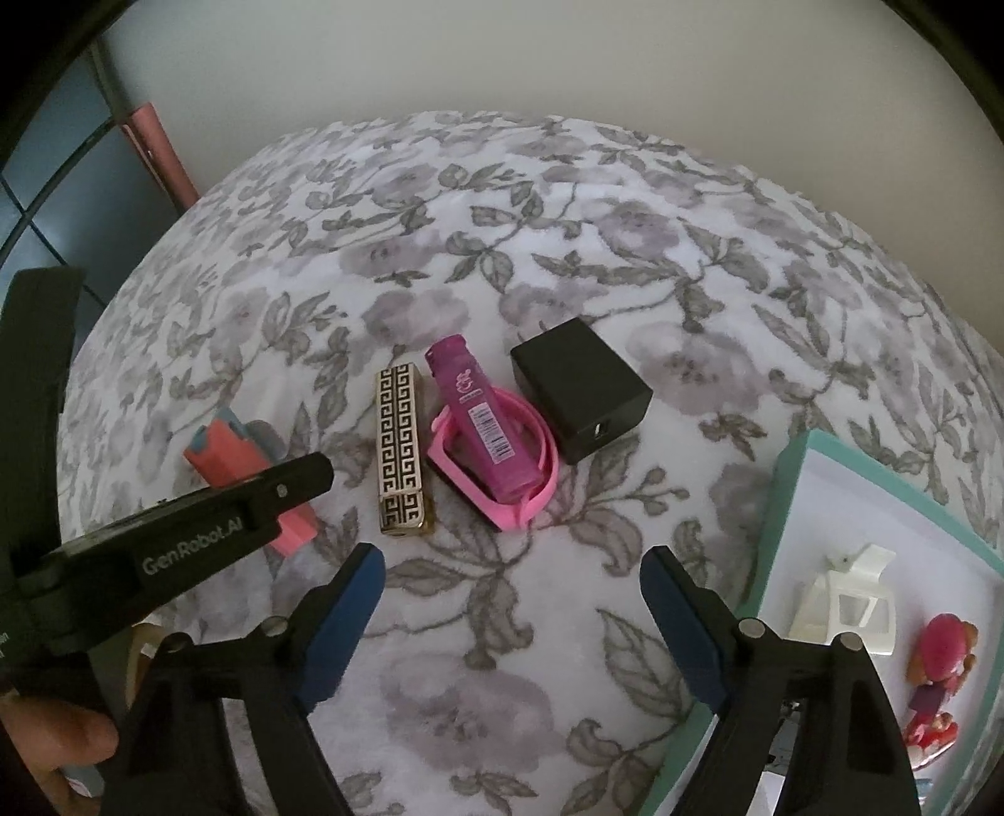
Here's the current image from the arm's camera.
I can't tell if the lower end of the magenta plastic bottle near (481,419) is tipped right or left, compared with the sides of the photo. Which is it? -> Right.
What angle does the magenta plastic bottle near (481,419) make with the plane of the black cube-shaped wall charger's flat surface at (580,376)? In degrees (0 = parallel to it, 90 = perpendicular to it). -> 2 deg.
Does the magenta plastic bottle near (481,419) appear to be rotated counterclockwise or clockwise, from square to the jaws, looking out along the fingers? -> Counterclockwise.
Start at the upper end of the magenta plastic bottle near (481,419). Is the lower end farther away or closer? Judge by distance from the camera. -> Closer.
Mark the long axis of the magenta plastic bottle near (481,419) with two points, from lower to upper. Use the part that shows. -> (522,499) and (441,339)
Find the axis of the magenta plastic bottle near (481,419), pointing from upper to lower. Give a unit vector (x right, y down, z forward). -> x=0.42, y=0.76, z=-0.50
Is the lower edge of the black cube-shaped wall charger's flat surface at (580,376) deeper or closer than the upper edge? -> Closer.
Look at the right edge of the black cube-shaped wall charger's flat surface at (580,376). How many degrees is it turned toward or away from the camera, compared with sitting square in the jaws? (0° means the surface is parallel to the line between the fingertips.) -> 8 deg toward.
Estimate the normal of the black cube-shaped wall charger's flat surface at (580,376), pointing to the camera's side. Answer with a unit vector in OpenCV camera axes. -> x=-0.16, y=-0.52, z=-0.84
